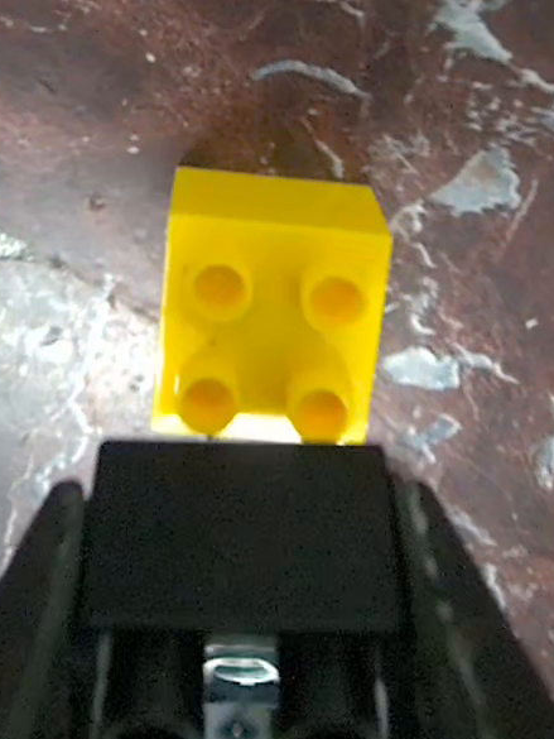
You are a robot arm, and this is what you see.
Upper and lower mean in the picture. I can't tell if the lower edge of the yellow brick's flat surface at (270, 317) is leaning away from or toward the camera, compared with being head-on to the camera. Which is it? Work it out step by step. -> Normal (right, down, forward): [0.11, 0.20, -0.97]
Result: away
